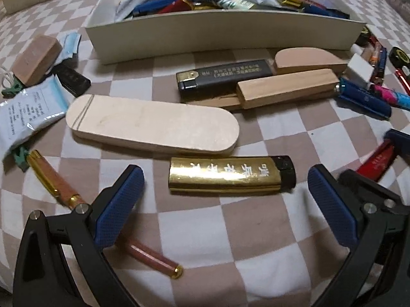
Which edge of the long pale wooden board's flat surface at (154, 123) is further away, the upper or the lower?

Upper

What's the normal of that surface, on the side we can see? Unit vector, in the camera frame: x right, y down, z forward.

x=0.02, y=-0.36, z=-0.93

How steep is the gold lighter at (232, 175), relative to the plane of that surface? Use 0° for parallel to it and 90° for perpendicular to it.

1°

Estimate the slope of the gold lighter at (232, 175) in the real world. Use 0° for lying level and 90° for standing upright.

1°

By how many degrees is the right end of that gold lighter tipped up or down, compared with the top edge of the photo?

3° up

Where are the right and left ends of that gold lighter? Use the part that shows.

(295, 170) and (168, 176)

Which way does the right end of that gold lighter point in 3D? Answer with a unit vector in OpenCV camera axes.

x=1.00, y=-0.02, z=0.01

